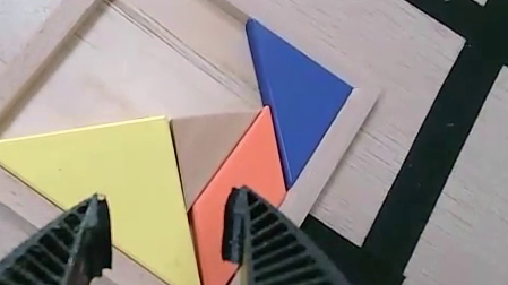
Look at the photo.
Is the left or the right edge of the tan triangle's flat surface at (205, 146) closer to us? left
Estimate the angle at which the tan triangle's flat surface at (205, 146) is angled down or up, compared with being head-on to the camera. up by 10 deg
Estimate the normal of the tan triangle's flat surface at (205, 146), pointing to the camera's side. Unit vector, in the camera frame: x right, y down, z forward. x=0.28, y=-0.18, z=-0.94
